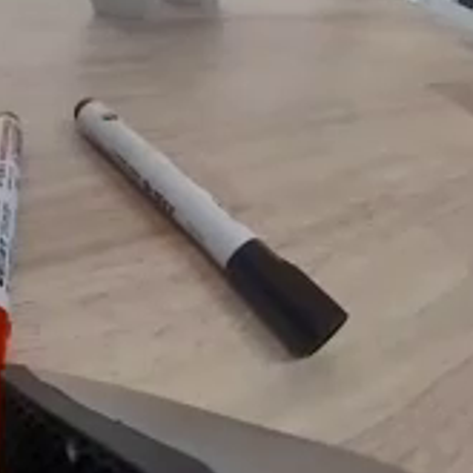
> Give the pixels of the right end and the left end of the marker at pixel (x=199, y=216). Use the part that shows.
(x=325, y=342) and (x=77, y=106)
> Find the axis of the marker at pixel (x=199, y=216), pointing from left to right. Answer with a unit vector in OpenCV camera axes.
x=0.68, y=0.64, z=-0.35
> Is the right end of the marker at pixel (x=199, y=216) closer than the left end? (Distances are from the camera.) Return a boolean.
True
